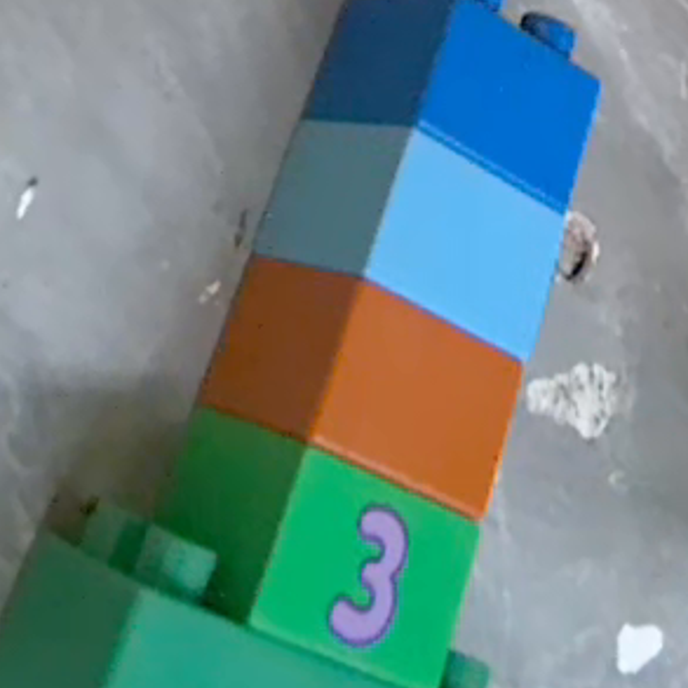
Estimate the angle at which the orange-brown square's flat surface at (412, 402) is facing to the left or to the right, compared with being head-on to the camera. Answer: Right by 35 deg
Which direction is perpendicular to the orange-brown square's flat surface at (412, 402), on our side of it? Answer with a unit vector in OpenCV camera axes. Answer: (0.54, 0.09, -0.83)
